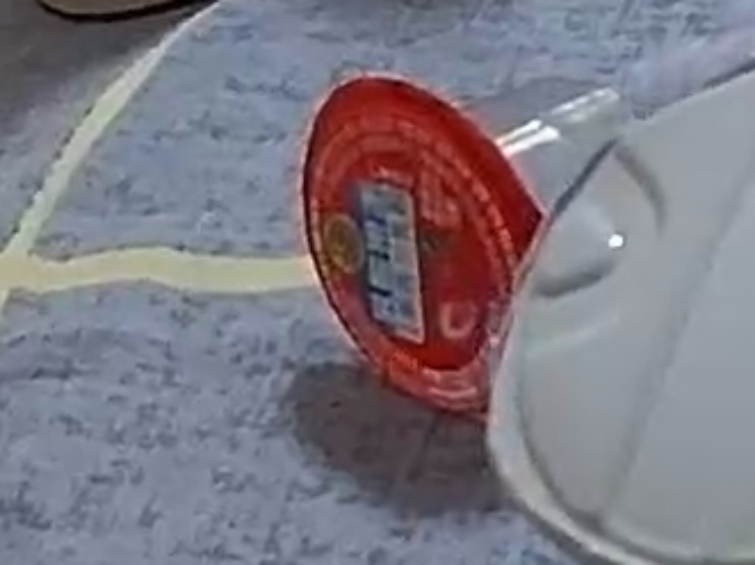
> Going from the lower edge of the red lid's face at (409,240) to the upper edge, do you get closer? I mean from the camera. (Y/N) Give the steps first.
Normal (right, down, forward): [-0.68, 0.39, -0.61]
Result: Y
